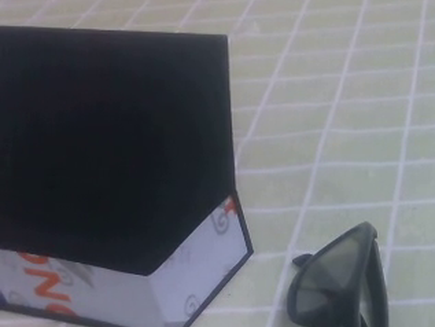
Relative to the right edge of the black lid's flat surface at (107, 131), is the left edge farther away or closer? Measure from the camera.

farther away

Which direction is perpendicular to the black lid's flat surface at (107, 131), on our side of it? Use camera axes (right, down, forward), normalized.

[-0.47, -0.09, -0.88]

